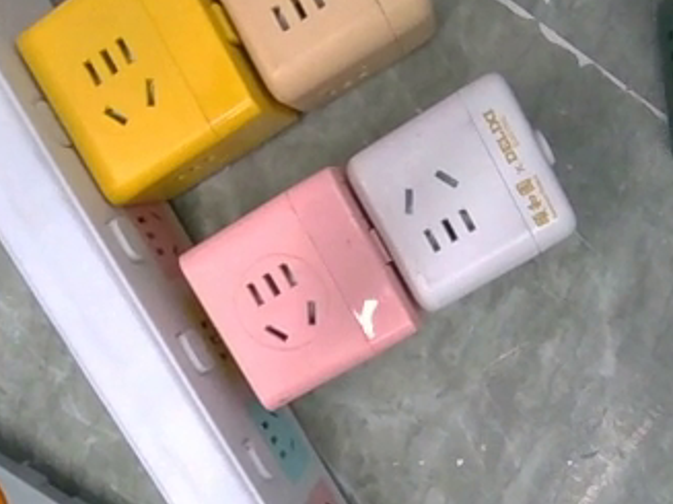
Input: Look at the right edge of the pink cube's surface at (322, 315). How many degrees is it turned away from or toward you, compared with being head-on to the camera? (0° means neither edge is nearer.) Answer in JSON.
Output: {"direction": "toward", "degrees": 8}
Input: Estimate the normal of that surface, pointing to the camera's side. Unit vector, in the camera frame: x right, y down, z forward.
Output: (-0.12, 0.05, -0.99)
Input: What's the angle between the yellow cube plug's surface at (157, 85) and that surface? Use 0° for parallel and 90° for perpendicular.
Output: 2°
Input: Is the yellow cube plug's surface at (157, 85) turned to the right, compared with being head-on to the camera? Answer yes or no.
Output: no
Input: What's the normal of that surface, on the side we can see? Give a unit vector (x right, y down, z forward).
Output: (-0.14, 0.07, -0.99)
